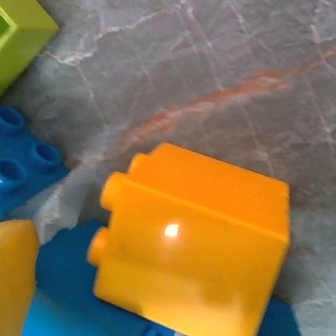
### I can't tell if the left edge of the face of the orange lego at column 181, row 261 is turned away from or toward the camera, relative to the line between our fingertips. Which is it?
Away.

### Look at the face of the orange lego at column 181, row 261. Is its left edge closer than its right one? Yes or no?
No.

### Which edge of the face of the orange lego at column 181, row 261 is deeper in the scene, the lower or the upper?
Lower.

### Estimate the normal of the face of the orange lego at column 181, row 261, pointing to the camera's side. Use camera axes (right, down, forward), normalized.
(-0.27, 0.27, -0.92)

